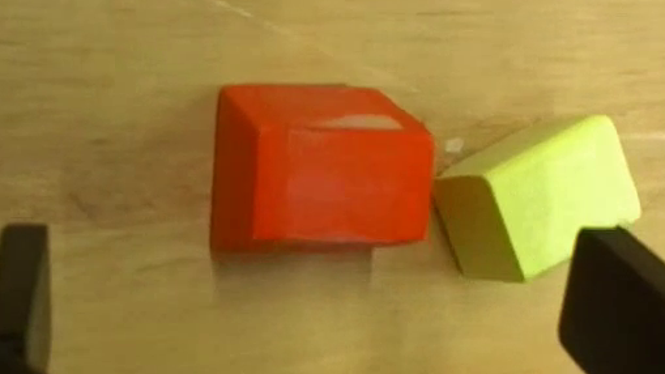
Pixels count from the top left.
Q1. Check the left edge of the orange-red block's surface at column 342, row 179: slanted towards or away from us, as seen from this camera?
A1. towards us

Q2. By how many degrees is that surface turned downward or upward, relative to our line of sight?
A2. downward by 10°

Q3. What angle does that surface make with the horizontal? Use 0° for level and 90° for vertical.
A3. 4°

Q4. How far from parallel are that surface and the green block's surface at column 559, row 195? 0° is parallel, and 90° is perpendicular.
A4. 2°

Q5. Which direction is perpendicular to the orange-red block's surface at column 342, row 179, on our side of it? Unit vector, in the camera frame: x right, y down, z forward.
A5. [0.36, 0.16, -0.92]

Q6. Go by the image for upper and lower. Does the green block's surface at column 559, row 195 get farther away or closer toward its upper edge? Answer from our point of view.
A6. closer

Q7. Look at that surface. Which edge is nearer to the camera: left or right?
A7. the left edge

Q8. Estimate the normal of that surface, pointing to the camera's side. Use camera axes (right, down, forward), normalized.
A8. [0.36, 0.13, -0.92]

